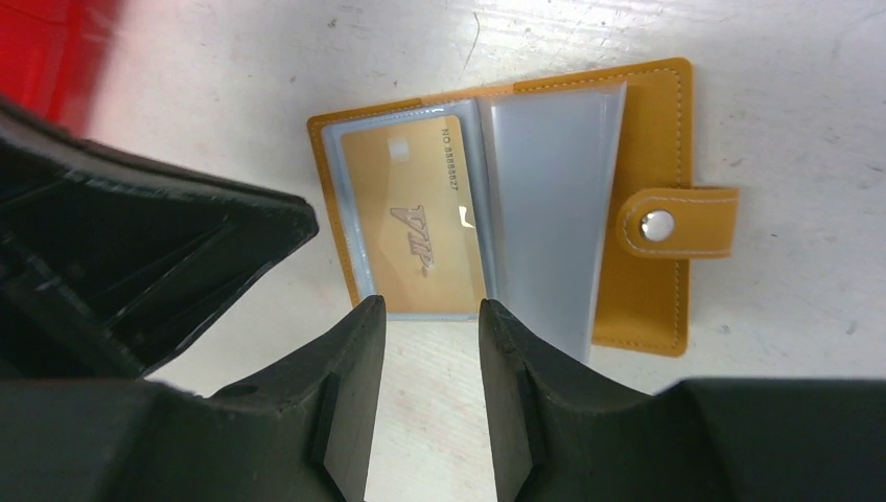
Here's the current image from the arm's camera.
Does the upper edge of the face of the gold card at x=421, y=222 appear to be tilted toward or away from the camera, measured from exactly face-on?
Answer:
toward
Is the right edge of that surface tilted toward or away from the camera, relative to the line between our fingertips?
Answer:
toward
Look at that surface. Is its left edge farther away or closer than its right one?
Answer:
farther away
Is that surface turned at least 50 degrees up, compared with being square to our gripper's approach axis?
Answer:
no
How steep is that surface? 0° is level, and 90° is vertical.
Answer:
0 degrees
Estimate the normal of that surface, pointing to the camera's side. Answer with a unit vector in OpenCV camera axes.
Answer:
(-0.39, 0.35, -0.85)
